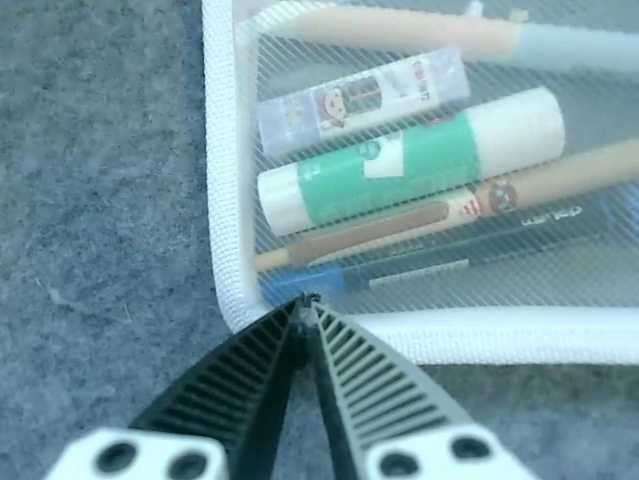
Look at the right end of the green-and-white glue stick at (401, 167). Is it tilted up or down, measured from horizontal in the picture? up
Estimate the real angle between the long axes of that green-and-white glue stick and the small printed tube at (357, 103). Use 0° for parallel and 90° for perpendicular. 2°
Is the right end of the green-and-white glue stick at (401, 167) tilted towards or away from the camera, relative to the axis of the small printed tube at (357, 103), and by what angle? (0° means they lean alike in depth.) 1° away
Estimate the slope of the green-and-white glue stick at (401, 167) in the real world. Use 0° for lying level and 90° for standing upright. 1°
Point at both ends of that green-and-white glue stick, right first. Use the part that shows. (562, 119) and (263, 209)
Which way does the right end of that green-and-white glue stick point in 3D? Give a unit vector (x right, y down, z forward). x=0.95, y=-0.27, z=-0.15
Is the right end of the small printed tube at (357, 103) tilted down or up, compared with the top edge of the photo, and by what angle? 18° up
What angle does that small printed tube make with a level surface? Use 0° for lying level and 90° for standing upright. 0°
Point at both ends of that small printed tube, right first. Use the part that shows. (465, 68) and (257, 134)
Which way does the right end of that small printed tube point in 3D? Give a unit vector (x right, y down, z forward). x=0.95, y=-0.25, z=-0.17
